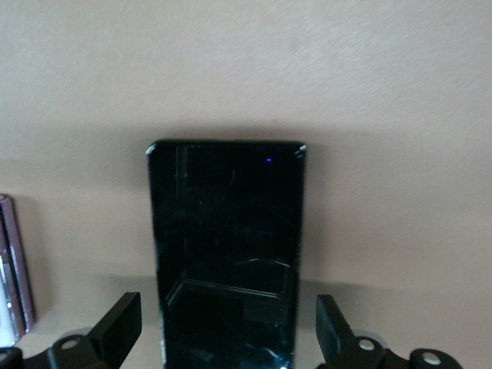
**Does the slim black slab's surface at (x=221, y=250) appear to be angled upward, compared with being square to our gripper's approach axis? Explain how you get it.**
Normal (right, down, forward): x=-0.10, y=0.25, z=-0.96
Fingers: x=0.01, y=-0.08, z=1.00
Result: nope

